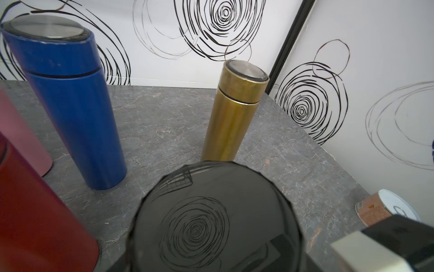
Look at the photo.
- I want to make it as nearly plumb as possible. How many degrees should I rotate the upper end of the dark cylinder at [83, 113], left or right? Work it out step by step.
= Ends: upper [44, 14]; lower [111, 187]
Axis, lower to upper (right, down, forward): x=0.24, y=-0.73, z=-0.64
Up: x=0.24, y=-0.73, z=-0.65
Result: 0°.
